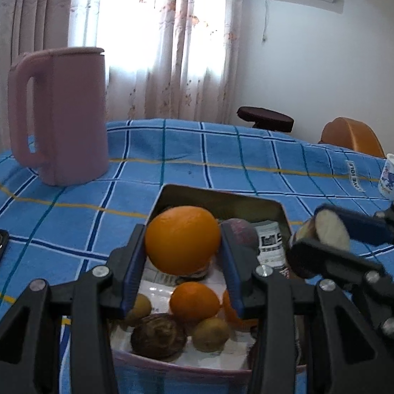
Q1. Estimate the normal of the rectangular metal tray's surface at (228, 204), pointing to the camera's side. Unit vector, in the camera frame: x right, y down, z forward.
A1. [-0.14, 0.56, -0.82]

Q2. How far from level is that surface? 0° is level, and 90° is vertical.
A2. 89°

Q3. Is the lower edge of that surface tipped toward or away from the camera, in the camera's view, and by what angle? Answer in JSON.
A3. {"direction": "away", "degrees": 36}

